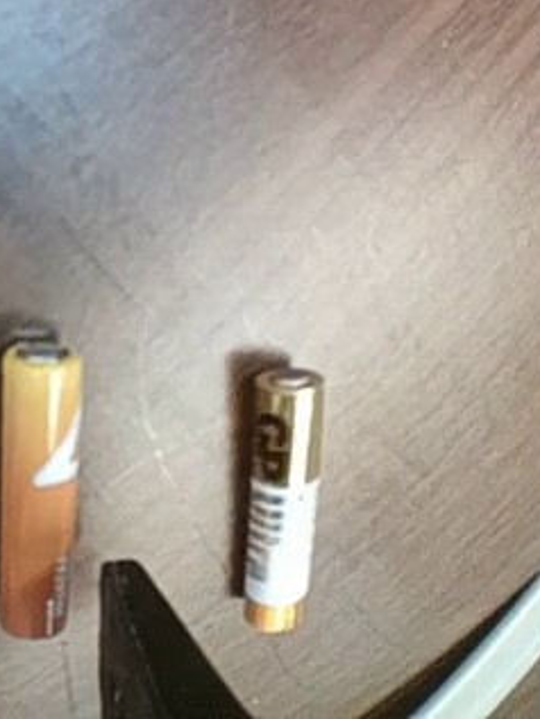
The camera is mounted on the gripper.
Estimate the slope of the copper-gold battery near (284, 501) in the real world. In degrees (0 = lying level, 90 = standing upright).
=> 1°
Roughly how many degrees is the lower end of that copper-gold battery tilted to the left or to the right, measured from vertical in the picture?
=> 5° to the left
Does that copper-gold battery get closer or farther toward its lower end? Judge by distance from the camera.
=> farther
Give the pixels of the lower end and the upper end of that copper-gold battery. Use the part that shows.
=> (269, 632) and (293, 370)
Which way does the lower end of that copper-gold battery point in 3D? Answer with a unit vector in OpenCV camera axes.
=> [-0.02, 0.94, 0.35]
